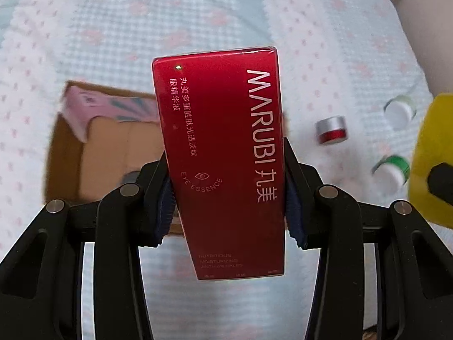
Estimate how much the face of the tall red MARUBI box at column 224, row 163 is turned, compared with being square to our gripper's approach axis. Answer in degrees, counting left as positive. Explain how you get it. Normal (right, down, forward): x=-0.01, y=0.44, z=-0.90
Fingers: x=0.00, y=-0.57, z=0.82
Result: 1
